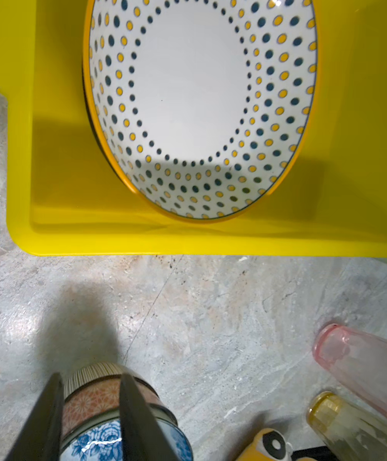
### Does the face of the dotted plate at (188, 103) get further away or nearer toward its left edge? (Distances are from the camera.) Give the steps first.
Normal (right, down, forward): [0.63, 0.16, -0.76]
Result: nearer

